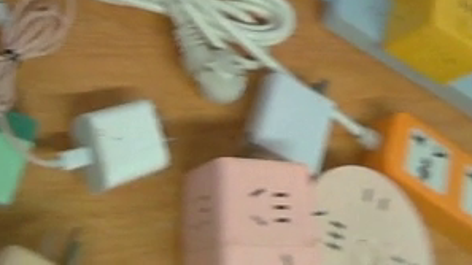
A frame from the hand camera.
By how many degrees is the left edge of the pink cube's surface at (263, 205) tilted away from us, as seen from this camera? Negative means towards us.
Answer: -28
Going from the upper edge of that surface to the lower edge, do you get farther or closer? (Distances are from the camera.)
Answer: closer
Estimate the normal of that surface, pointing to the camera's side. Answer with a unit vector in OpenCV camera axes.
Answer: [0.44, -0.23, -0.87]
